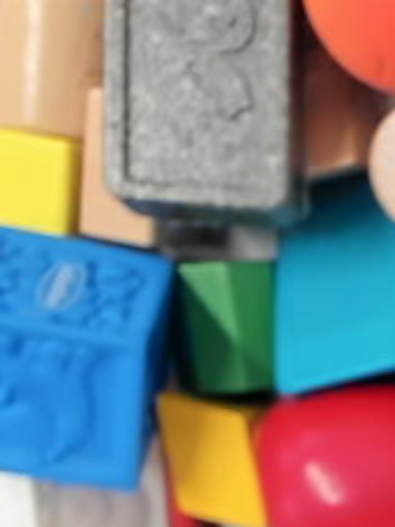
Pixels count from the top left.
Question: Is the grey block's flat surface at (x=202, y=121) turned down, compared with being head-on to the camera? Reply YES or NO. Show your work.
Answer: Normal (right, down, forward): x=-0.31, y=-0.15, z=-0.94
Result: NO

